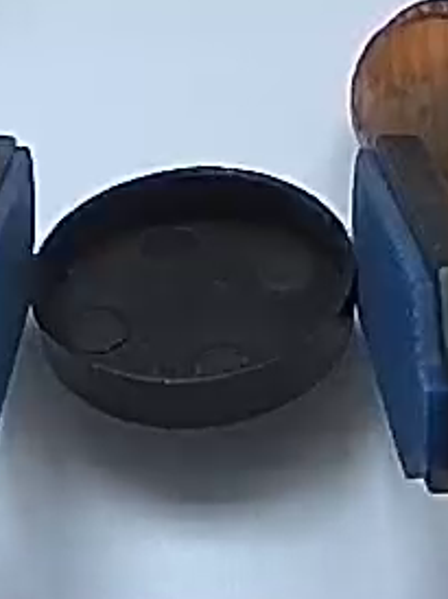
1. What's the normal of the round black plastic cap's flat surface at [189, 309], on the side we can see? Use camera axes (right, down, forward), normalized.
[-0.06, -0.47, -0.88]
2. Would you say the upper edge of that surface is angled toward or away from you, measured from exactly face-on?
Away
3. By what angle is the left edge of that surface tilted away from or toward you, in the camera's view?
5 degrees away
